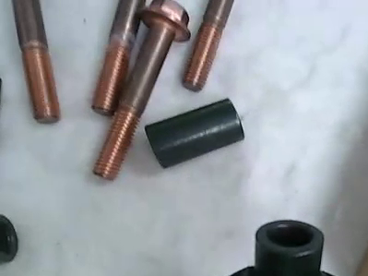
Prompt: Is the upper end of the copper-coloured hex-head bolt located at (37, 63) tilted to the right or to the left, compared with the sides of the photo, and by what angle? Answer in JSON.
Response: {"direction": "left", "degrees": 10}

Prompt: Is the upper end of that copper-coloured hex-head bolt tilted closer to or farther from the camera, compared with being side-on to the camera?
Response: farther

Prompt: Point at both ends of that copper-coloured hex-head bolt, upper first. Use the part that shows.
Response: (27, 0) and (48, 122)

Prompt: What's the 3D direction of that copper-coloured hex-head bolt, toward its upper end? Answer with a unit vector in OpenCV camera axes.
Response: x=-0.16, y=-0.96, z=0.23

